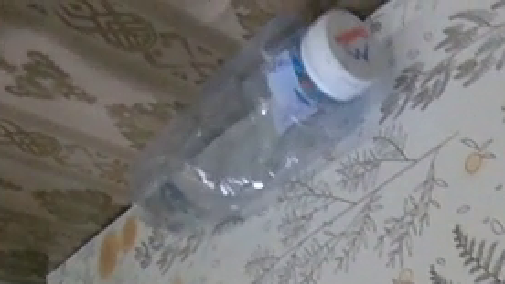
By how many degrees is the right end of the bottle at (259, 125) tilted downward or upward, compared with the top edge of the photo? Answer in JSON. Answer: {"direction": "up", "degrees": 39}
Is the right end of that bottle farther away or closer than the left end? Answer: Closer
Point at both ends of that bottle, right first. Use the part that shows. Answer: (375, 32) and (145, 218)
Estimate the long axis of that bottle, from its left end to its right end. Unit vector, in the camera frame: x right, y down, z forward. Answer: x=0.50, y=-0.40, z=-0.77
